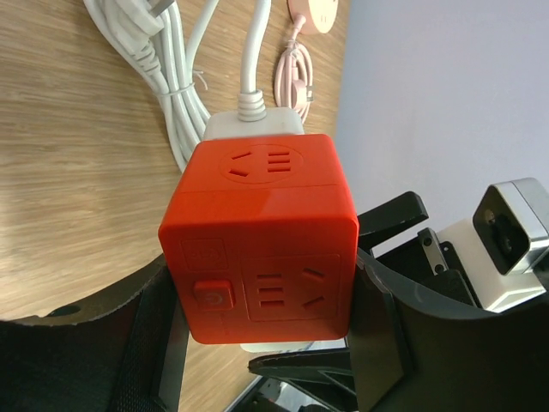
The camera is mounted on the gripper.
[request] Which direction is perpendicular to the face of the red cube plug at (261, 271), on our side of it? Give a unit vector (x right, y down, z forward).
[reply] (0.01, 0.55, -0.84)
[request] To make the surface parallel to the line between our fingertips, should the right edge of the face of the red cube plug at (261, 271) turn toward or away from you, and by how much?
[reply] 0°
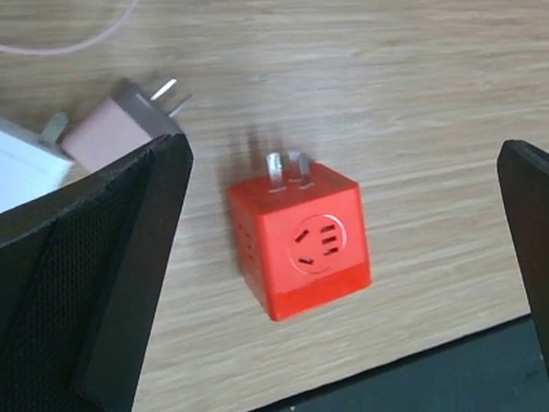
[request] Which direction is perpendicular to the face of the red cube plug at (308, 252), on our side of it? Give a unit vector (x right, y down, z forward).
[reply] (0.31, 0.26, -0.91)
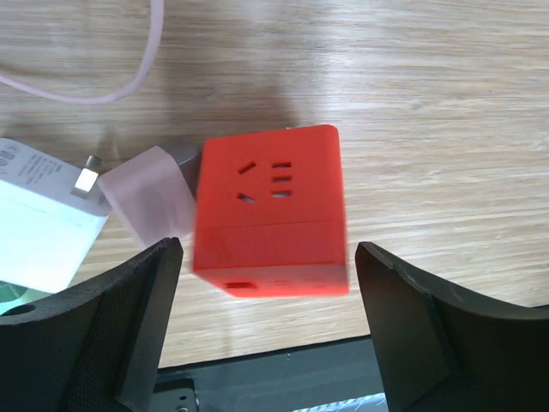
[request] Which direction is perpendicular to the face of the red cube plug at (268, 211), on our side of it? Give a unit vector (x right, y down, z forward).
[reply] (-0.22, -0.40, -0.89)
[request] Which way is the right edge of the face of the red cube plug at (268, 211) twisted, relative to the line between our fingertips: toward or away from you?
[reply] Toward me
